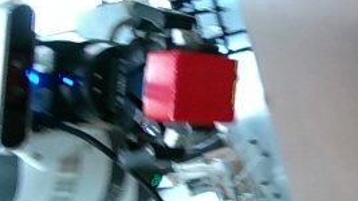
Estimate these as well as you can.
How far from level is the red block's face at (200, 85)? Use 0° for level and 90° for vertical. 77 degrees
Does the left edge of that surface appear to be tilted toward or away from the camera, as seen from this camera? toward
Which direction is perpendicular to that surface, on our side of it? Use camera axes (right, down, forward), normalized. x=0.32, y=0.02, z=-0.95
